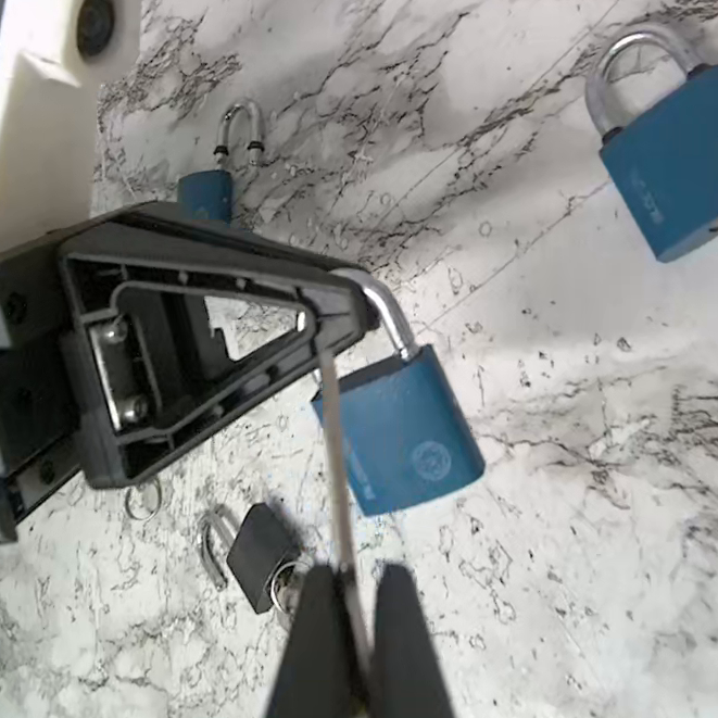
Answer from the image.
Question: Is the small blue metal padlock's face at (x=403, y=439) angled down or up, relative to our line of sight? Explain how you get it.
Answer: Normal (right, down, forward): x=-0.27, y=0.31, z=-0.91
Result: down

